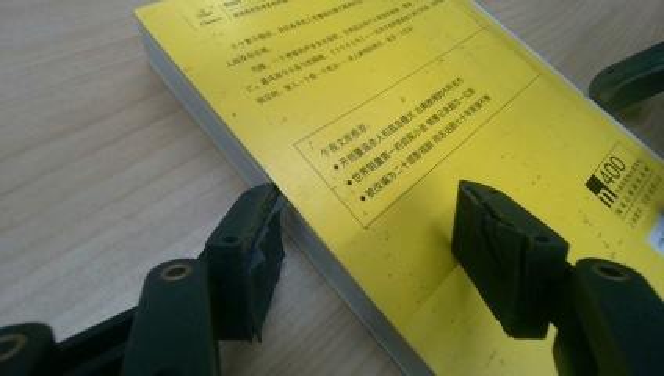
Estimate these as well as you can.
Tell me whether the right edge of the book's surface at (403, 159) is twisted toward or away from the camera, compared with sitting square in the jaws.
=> Away.
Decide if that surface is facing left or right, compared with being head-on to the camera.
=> Right.
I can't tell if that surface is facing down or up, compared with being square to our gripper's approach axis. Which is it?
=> Up.
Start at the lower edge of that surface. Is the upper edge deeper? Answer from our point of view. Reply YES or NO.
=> YES
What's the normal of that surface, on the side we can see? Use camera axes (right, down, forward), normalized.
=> (0.23, -0.42, -0.88)
